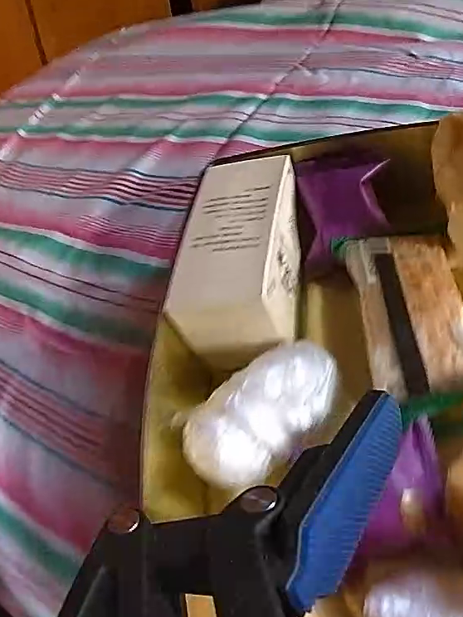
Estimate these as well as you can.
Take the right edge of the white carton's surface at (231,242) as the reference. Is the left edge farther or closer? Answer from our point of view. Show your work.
Normal (right, down, forward): [-0.35, -0.59, -0.72]
Result: farther
